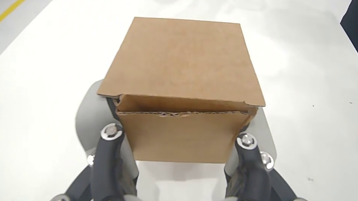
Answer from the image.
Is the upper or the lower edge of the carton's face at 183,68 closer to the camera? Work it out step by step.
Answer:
Normal (right, down, forward): (0.02, -0.62, -0.79)
Result: The lower edge.
